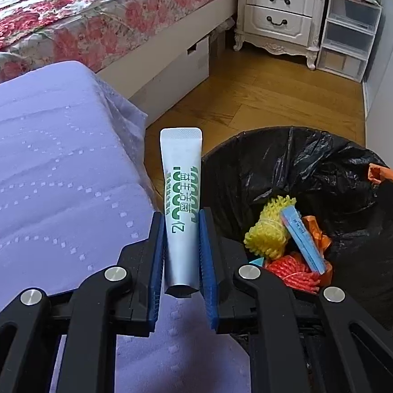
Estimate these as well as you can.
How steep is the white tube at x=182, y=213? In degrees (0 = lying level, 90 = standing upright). 4 degrees
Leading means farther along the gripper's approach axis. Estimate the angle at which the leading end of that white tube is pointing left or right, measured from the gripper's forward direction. 0 degrees
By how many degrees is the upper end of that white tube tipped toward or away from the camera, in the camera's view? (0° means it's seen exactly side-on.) away from the camera by 30 degrees
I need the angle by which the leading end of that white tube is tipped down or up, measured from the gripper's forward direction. up by 35 degrees
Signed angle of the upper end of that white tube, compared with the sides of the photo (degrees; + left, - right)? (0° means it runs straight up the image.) 0
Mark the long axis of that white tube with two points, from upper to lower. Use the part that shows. x=182, y=127 and x=182, y=297
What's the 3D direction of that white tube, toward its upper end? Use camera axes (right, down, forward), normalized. [-0.03, -0.86, 0.51]
